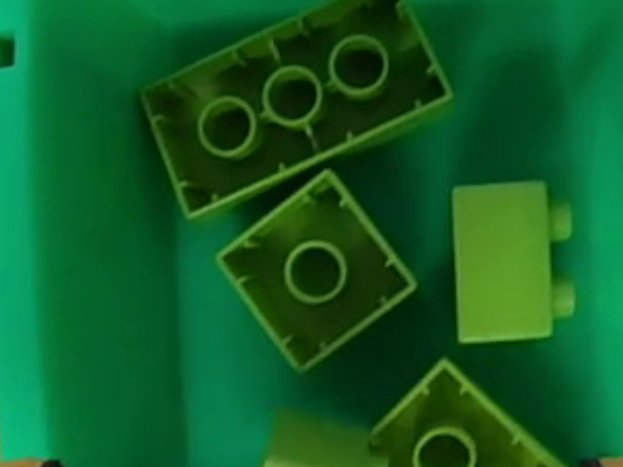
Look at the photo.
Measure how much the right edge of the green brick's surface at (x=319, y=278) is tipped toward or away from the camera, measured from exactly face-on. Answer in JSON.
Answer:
{"direction": "toward", "degrees": 6}
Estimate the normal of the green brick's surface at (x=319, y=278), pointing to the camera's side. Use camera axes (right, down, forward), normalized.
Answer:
[-0.12, -0.04, -0.99]
